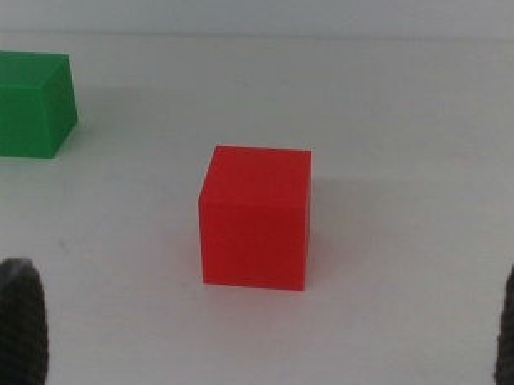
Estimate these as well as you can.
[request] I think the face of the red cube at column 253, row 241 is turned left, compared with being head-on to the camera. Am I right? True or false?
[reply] True.
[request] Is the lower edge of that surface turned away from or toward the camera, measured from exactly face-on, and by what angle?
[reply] 42° away from the camera.
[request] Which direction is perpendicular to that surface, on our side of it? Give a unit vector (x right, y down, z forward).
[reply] [-0.11, 0.62, -0.78]
